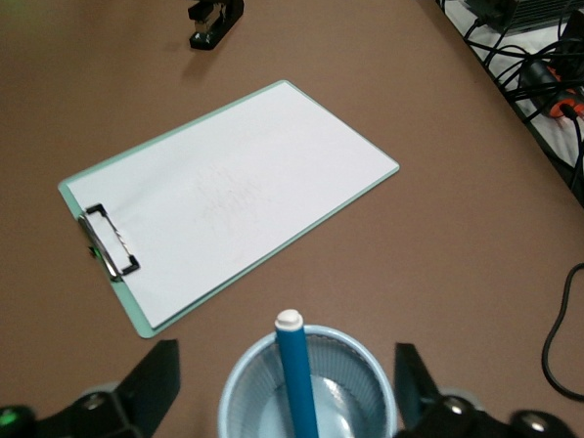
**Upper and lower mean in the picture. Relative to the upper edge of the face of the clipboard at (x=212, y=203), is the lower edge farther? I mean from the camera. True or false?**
False.

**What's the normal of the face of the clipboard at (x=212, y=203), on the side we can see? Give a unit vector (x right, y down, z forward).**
[-0.04, -0.60, -0.80]

